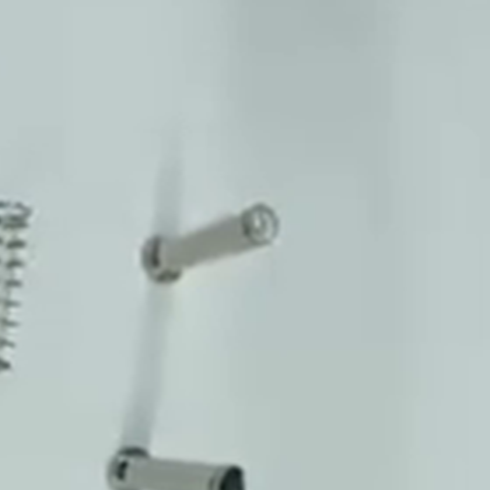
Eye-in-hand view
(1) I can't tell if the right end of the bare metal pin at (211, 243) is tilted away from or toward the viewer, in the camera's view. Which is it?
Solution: toward
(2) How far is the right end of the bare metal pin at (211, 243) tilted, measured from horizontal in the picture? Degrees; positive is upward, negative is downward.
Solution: 19
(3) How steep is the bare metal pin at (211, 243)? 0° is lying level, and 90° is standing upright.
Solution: 89 degrees
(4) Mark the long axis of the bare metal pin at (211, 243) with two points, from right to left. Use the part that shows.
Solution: (278, 219) and (143, 265)
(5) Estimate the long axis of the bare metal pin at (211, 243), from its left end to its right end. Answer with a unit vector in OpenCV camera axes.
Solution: (0.62, -0.18, -0.76)
